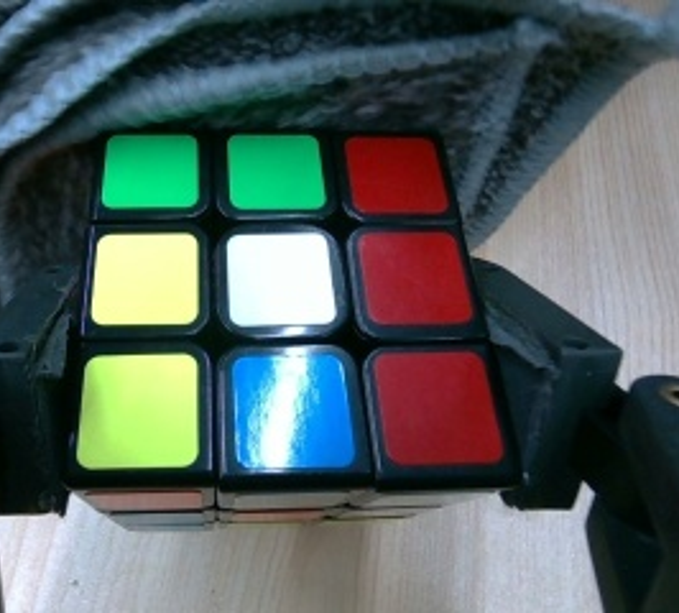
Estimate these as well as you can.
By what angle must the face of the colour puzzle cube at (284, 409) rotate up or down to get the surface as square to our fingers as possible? turn it 43° down
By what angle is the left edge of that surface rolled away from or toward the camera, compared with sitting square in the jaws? 0°
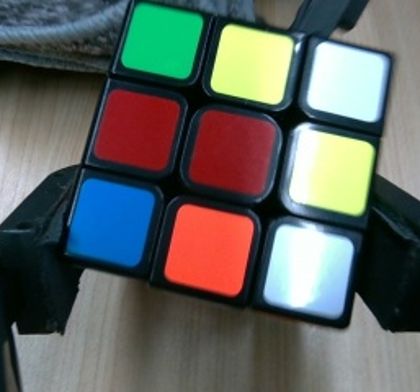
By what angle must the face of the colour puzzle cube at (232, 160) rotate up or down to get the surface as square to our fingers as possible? turn it 25° down
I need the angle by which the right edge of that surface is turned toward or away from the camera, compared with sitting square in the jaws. 2° toward the camera
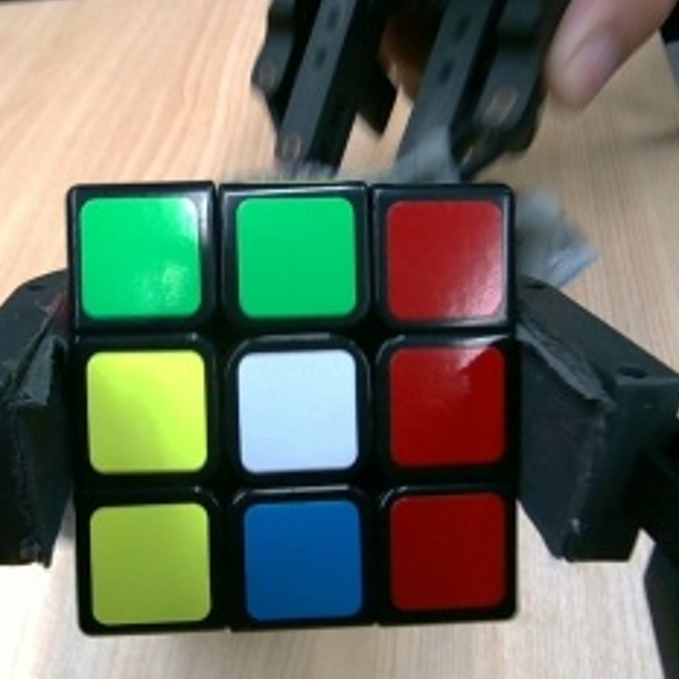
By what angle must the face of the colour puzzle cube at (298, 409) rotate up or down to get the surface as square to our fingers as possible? turn it 16° down
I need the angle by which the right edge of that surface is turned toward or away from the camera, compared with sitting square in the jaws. 1° away from the camera
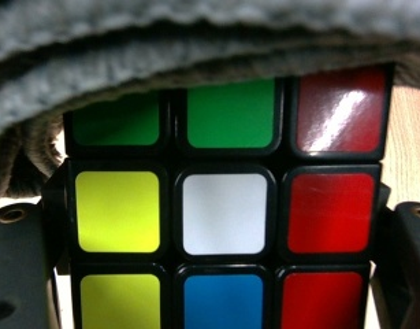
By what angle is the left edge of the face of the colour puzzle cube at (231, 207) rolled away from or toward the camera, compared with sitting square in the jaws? 1° away from the camera
